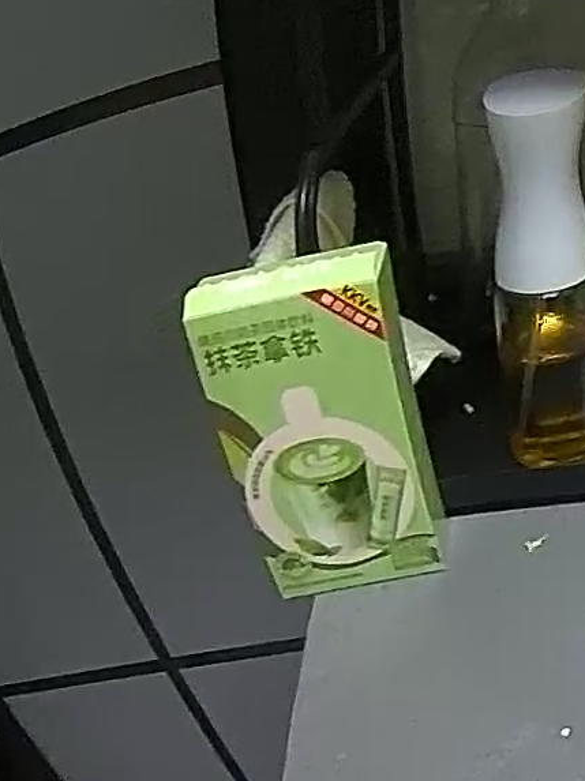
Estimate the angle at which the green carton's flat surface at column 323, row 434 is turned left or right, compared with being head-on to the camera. Left by 11 degrees.
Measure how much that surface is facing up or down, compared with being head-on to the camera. Down by 36 degrees.
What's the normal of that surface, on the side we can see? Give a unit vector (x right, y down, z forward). x=-0.19, y=0.55, z=-0.82
